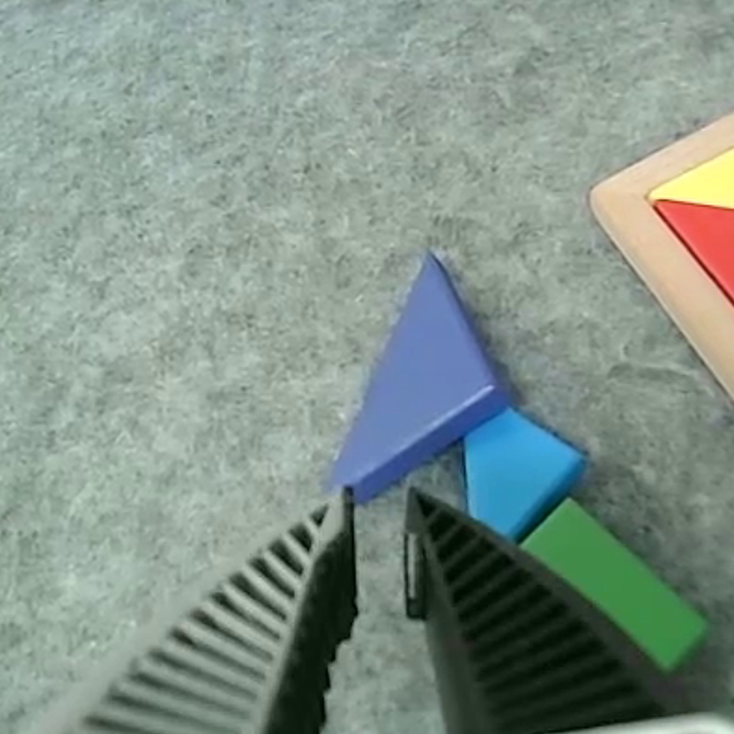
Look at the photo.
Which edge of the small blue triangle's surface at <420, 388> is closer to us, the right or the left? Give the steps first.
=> Normal (right, down, forward): [-0.39, -0.50, -0.77]
Result: the right edge
